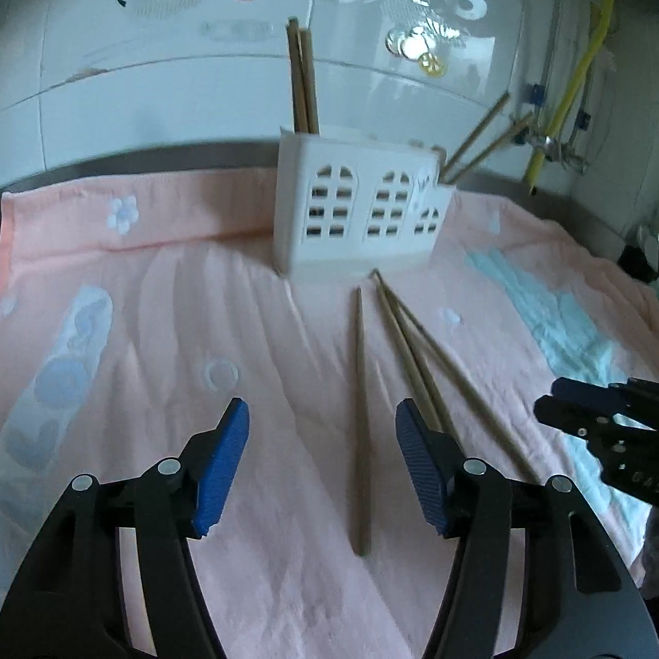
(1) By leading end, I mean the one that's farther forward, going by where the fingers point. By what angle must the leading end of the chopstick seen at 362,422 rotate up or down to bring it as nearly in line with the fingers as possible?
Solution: turn it down by 27 degrees
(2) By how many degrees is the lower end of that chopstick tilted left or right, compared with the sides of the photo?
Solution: right by 1 degree
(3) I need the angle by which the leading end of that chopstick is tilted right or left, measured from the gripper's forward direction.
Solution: right by 4 degrees
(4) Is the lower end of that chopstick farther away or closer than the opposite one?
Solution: closer
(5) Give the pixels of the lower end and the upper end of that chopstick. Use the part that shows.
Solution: 361,556 and 357,287
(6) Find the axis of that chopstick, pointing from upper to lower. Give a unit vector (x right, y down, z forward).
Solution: [-0.04, 0.68, -0.73]
